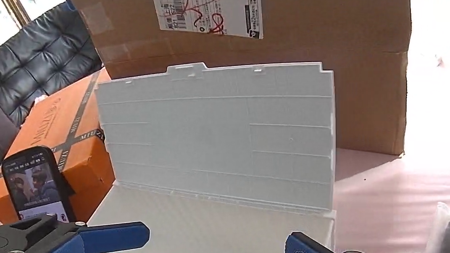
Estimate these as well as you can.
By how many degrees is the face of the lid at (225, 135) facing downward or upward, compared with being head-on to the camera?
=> 21 degrees down
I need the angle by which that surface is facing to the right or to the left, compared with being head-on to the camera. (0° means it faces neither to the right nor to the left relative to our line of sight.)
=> 28 degrees left
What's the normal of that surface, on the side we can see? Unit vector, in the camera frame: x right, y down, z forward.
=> x=-0.44, y=0.31, z=-0.85
